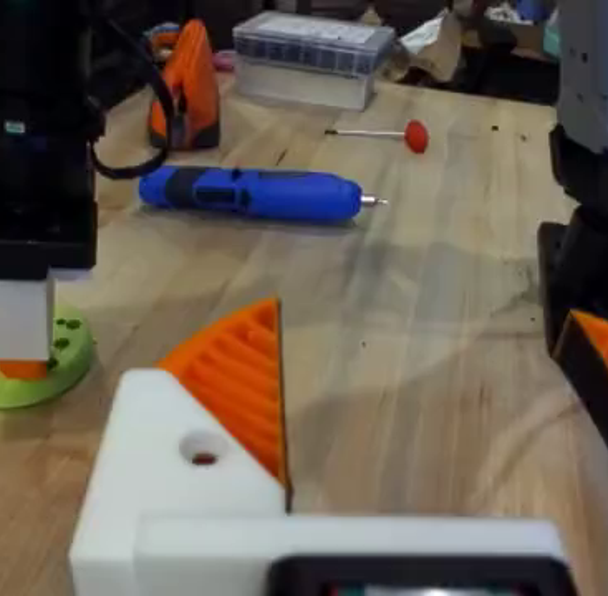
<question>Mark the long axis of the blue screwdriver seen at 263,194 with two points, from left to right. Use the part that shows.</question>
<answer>139,184 and 384,204</answer>
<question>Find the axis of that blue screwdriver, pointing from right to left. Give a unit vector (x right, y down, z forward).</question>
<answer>x=-0.99, y=-0.10, z=0.04</answer>
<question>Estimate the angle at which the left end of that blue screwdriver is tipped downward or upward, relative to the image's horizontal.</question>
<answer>5° upward</answer>
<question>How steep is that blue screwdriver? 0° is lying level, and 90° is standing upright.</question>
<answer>2°</answer>
